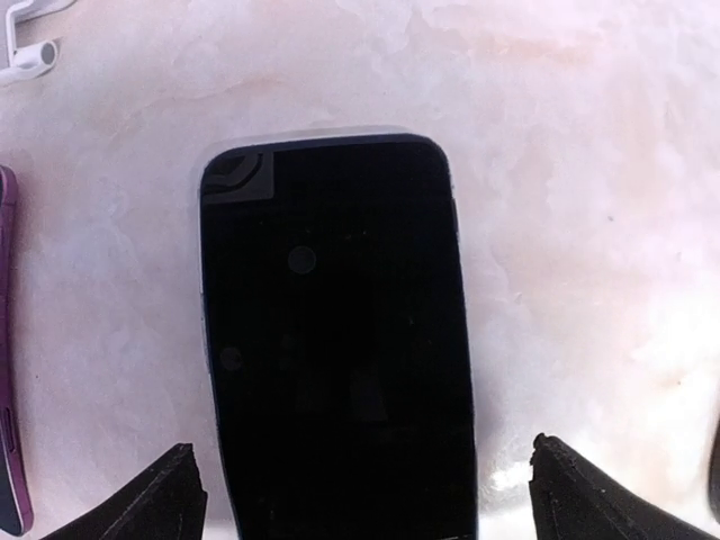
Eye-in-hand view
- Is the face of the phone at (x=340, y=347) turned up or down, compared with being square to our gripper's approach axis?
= Up.
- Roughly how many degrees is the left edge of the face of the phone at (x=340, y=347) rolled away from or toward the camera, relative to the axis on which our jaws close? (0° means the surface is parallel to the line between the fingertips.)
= Toward by 3°.
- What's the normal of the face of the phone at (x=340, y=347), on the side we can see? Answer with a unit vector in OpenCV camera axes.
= [0.04, -0.05, -1.00]
